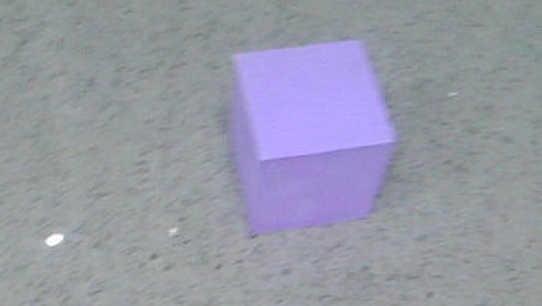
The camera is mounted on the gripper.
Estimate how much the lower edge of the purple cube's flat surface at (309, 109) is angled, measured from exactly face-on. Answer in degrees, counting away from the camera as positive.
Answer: -42
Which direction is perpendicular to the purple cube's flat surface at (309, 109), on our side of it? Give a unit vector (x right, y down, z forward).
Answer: [0.06, -0.62, -0.78]
